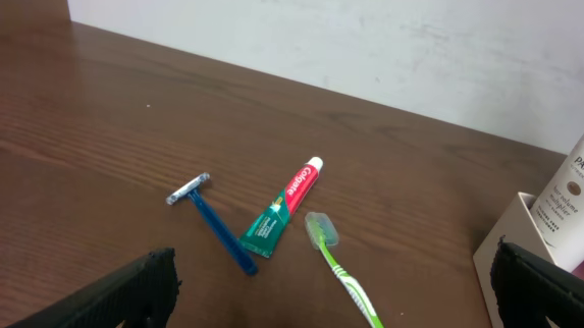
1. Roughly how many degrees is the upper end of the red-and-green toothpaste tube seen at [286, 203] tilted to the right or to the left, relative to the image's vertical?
to the right by 36°
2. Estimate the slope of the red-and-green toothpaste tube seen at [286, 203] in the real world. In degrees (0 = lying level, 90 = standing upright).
7°
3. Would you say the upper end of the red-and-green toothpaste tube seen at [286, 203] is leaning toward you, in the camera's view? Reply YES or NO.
NO
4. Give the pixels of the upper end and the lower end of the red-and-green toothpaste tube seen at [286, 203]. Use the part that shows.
[319, 158] and [250, 251]
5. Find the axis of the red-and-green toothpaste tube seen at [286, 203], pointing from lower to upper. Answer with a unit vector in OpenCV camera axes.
(0.47, -0.57, 0.67)
